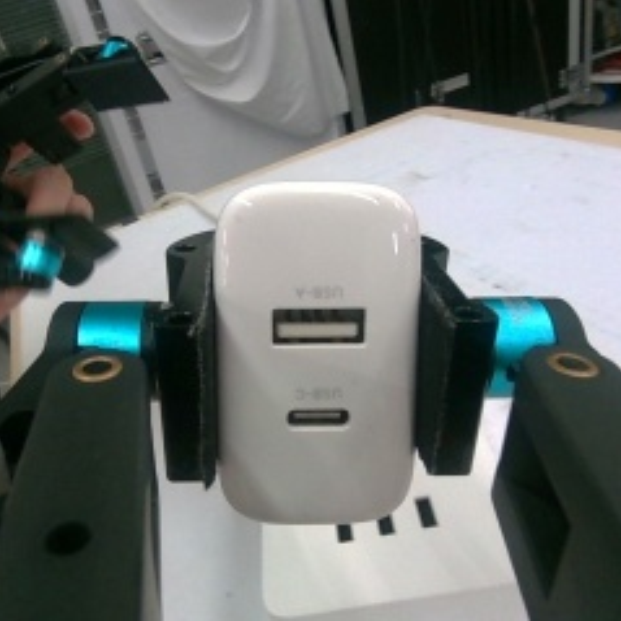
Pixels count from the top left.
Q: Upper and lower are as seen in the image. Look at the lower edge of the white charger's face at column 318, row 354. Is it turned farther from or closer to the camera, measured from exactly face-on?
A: Farther.
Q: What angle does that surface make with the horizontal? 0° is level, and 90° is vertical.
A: 66 degrees.
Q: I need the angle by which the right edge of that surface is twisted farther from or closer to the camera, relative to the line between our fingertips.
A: 2 degrees closer.
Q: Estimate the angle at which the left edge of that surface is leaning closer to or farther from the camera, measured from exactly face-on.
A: 4 degrees closer.
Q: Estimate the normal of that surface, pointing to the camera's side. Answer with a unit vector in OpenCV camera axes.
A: [0.06, 0.11, -0.99]
